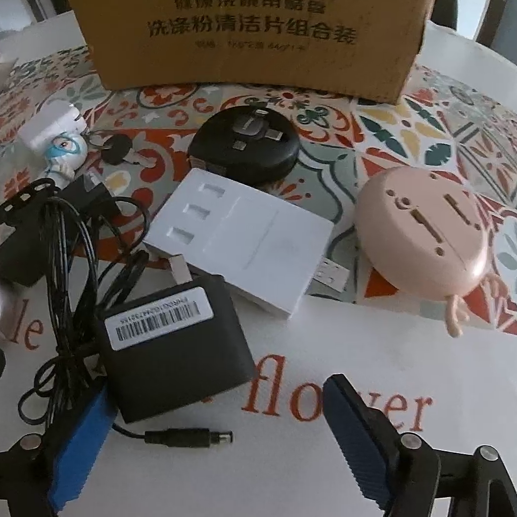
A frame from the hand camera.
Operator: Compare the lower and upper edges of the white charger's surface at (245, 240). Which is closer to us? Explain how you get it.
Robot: Normal (right, down, forward): [0.02, -0.42, -0.91]
Result: The lower edge.
